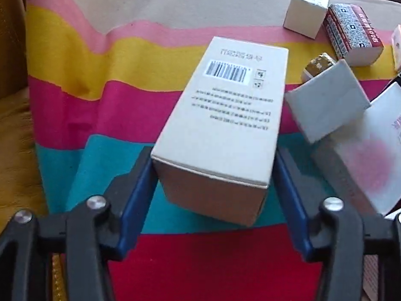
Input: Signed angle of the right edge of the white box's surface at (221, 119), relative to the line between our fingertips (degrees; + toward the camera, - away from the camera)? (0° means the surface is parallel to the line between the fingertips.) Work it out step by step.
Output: Normal (right, down, forward): [-0.05, -0.47, -0.88]
Line between the fingertips: [1.00, 0.01, -0.04]
Result: 1
